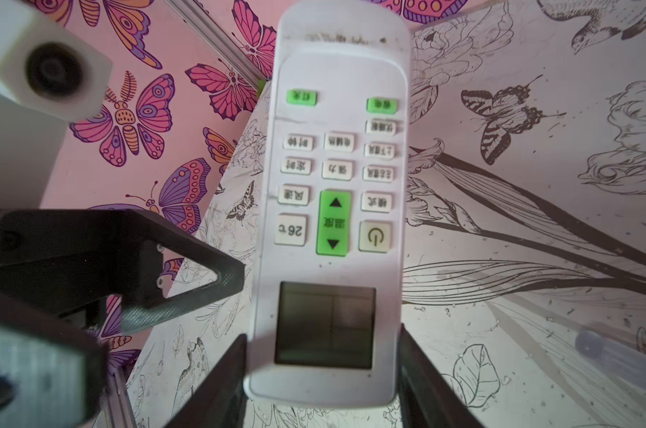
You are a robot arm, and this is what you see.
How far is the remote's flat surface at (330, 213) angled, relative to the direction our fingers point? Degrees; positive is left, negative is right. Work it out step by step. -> Normal (right, down, forward): [-0.02, -0.08, -1.00]
Fingers: [-0.02, -0.47, 0.88]
Result: 2
